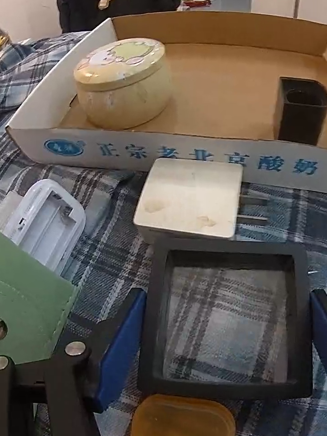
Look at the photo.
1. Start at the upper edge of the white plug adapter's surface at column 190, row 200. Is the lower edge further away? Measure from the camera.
no
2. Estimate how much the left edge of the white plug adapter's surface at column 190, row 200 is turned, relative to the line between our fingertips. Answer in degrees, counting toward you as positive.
0
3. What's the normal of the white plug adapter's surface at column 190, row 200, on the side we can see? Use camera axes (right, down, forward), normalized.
[-0.17, -0.51, -0.84]
